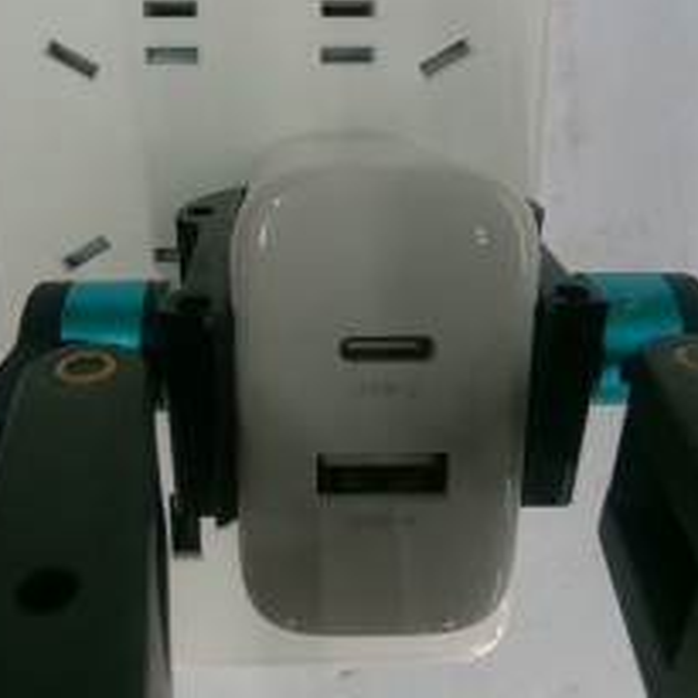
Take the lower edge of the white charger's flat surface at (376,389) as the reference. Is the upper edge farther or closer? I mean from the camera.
closer
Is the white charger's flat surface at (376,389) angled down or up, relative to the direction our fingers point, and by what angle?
up by 4 degrees
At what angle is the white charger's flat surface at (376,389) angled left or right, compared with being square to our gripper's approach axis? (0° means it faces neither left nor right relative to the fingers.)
left by 1 degree
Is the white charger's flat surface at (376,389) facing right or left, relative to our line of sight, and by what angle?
right by 6 degrees
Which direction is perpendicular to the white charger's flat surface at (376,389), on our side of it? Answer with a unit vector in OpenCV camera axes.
(0.06, 0.31, -0.95)
